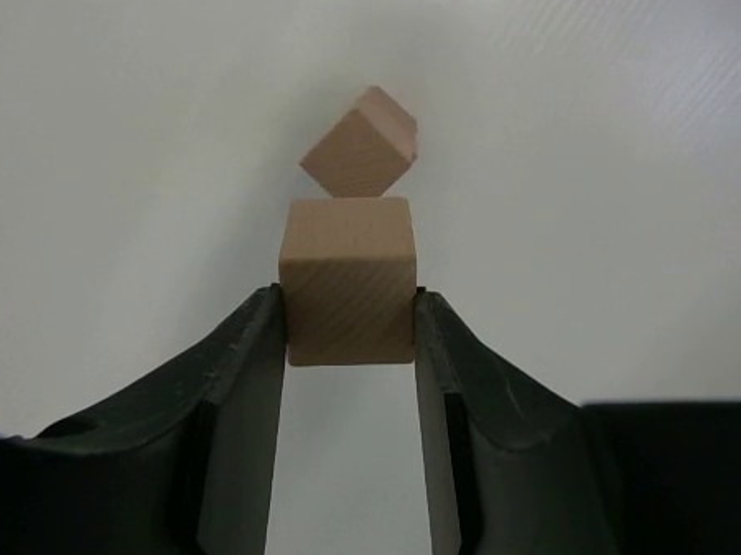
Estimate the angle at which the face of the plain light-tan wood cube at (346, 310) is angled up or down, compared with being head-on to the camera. down by 33 deg
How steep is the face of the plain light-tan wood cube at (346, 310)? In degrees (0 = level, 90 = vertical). 6 deg
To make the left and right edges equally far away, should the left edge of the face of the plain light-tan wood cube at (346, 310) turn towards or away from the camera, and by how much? turn it towards the camera by 7 deg
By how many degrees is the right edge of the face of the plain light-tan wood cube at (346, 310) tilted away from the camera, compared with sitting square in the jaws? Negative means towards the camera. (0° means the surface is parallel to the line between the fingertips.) -3
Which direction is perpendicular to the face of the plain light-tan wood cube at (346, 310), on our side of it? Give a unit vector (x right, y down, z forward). x=-0.06, y=0.50, z=-0.87
